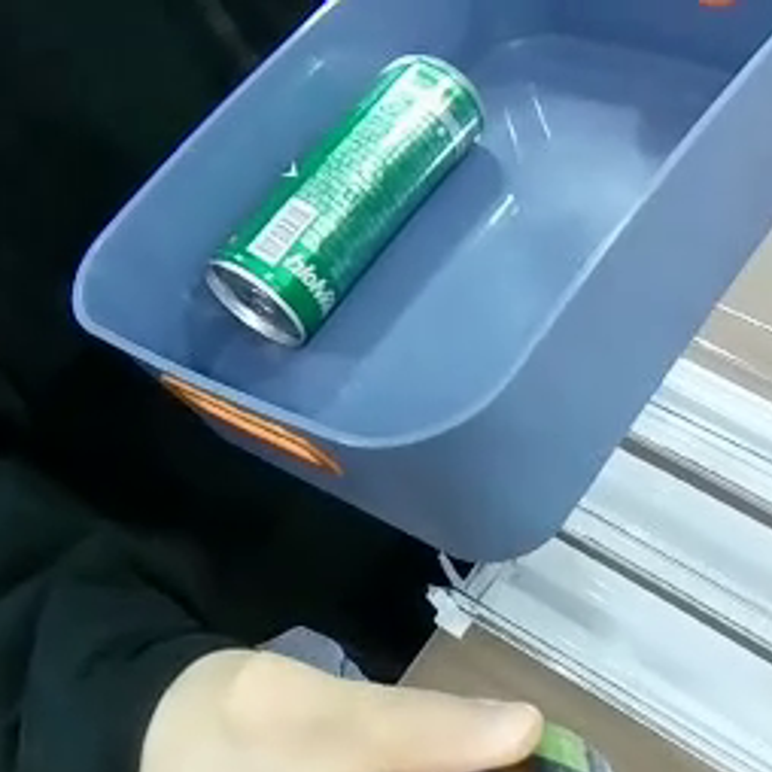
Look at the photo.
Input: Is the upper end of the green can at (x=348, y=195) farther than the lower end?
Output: yes
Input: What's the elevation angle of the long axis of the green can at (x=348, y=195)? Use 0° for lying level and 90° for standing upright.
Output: 1 degree
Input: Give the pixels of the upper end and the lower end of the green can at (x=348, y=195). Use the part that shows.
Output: (x=458, y=73) and (x=243, y=322)
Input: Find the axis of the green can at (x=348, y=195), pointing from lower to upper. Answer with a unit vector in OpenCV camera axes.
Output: (0.57, -0.77, 0.30)
